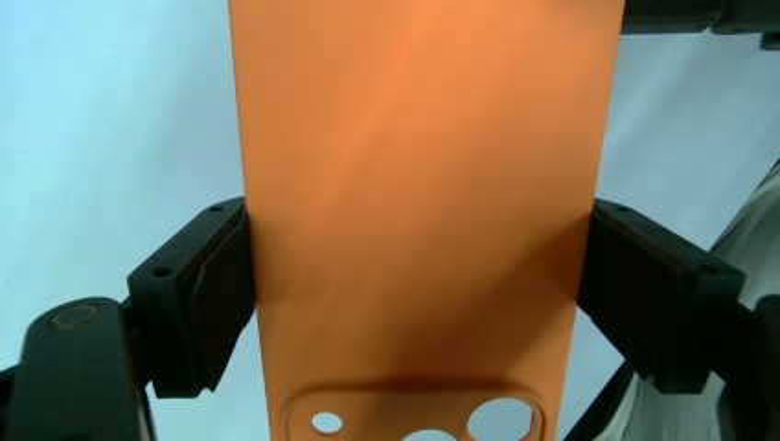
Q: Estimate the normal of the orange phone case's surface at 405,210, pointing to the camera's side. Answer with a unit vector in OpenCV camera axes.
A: (0.01, 0.26, -0.96)
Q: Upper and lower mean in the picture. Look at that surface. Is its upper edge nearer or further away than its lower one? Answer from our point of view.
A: Nearer.
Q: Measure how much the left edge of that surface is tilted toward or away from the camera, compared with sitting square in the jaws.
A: 1 degree toward.
